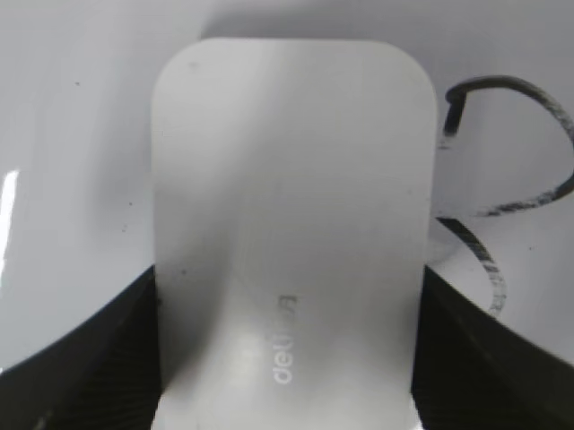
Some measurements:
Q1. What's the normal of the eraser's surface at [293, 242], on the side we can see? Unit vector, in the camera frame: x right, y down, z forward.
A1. [-0.05, 0.18, -0.98]

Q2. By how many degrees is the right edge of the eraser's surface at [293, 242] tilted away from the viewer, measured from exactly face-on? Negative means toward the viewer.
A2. -2

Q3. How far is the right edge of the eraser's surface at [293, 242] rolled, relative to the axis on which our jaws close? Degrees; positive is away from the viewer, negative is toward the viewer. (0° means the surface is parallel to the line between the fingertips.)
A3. -4

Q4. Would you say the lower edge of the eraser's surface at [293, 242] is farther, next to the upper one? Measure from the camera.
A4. Yes

